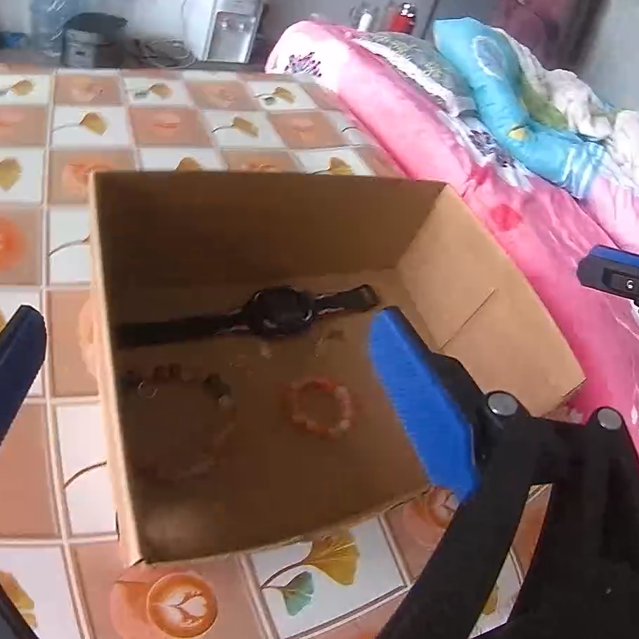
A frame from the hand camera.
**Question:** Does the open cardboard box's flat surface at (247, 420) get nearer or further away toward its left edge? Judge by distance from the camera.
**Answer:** nearer

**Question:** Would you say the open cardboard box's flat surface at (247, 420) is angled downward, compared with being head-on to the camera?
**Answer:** nope

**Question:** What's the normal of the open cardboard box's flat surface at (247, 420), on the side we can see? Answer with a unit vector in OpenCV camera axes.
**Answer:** [0.38, -0.55, -0.74]

